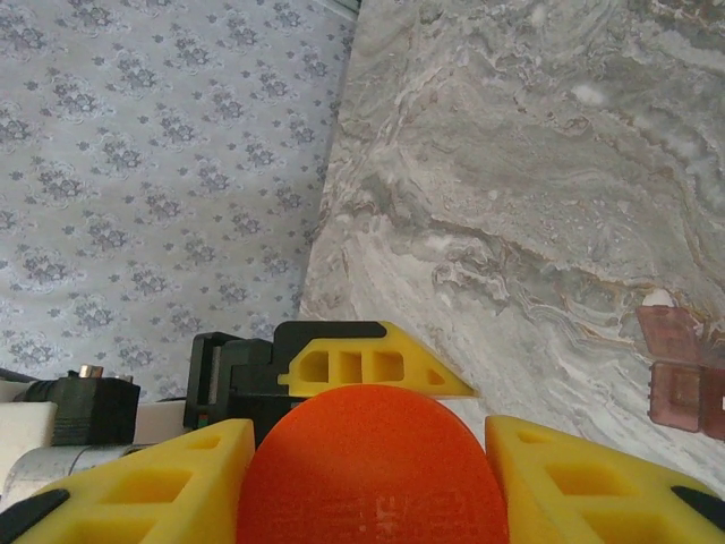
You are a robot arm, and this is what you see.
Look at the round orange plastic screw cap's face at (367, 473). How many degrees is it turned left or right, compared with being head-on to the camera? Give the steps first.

Normal (right, down, forward): [-0.12, -0.42, -0.90]
Result: Left by 7 degrees

